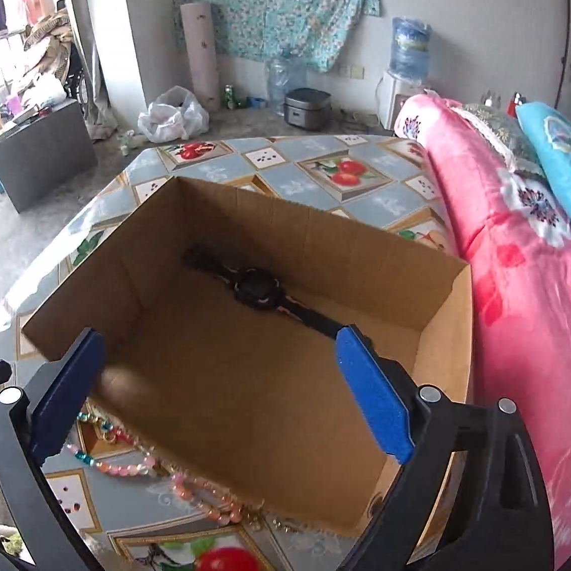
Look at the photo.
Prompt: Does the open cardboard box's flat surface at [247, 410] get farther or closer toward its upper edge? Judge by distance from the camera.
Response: farther

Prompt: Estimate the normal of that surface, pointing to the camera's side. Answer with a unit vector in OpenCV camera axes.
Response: x=0.07, y=-0.59, z=-0.81

